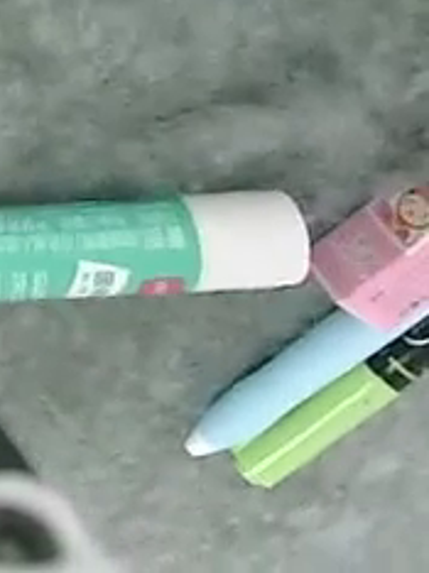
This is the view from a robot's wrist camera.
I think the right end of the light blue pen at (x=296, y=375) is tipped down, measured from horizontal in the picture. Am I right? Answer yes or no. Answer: No.
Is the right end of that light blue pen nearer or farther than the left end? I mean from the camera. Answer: Nearer.
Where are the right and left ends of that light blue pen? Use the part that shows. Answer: (x=408, y=297) and (x=188, y=450)
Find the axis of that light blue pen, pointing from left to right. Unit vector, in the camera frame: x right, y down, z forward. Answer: (0.73, -0.61, -0.31)
